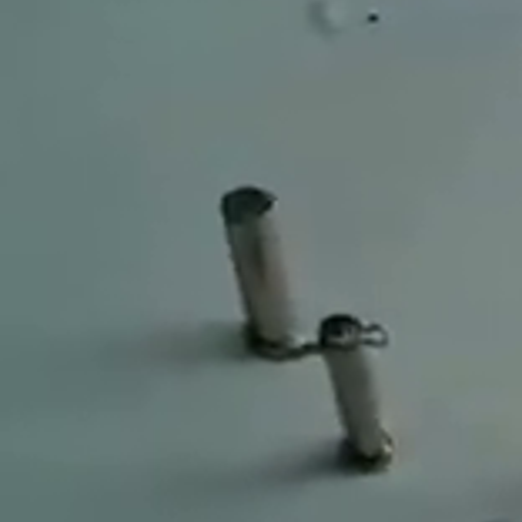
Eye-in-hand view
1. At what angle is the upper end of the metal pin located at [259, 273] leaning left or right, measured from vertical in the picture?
11° left.
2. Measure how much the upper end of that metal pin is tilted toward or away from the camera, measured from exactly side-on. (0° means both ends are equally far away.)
41° toward.
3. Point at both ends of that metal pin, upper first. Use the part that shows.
[245, 188] and [278, 358]
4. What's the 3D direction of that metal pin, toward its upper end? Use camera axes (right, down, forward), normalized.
[-0.12, -0.76, -0.64]
